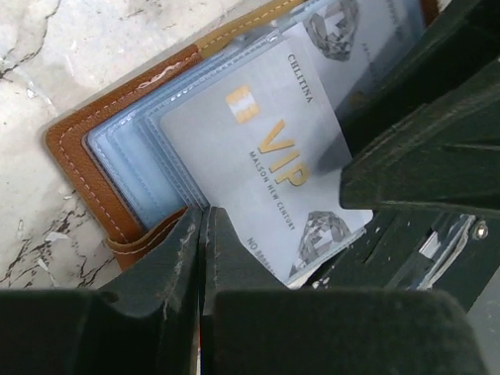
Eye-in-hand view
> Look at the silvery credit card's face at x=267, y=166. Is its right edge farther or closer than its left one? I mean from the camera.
farther
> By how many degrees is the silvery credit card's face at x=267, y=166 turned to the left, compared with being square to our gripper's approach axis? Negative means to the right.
-21
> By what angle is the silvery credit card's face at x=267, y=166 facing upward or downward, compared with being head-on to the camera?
15° down
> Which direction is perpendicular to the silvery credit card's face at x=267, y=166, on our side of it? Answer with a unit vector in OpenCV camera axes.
x=0.36, y=0.29, z=-0.89
